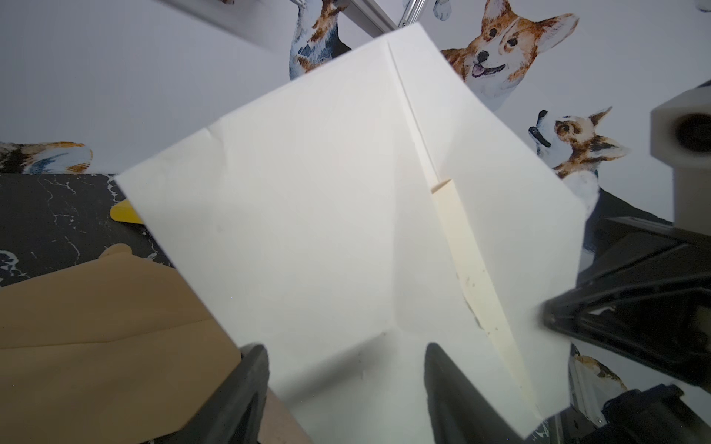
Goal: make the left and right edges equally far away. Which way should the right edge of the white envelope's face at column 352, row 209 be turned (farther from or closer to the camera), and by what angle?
Turn it closer to the camera by 15 deg.
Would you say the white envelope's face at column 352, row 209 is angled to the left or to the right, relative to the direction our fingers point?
Right.
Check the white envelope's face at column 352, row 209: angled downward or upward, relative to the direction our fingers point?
Up.
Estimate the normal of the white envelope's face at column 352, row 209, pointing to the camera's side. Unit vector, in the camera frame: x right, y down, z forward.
[0.27, 0.01, -0.96]
